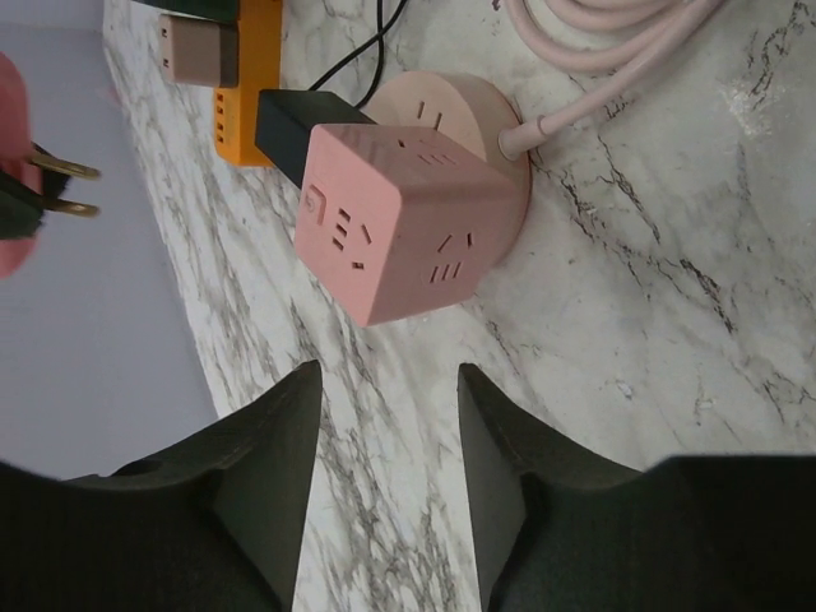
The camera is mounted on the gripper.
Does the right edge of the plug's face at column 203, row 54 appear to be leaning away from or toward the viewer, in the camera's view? away from the viewer
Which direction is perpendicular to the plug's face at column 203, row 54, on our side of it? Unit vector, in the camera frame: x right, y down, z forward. x=0.59, y=0.48, z=-0.65
